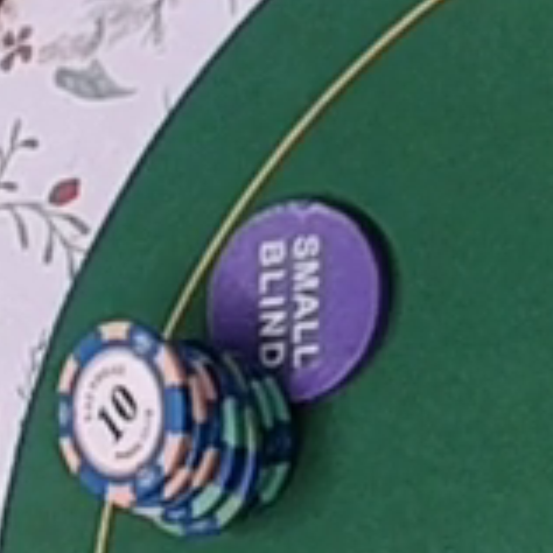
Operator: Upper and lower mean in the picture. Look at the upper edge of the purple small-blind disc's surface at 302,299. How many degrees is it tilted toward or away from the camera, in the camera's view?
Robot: 11° away
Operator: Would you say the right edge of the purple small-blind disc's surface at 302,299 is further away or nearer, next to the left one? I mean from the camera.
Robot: Nearer
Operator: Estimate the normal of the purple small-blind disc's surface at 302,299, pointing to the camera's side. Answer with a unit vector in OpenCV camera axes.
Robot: x=-0.51, y=-0.18, z=-0.84
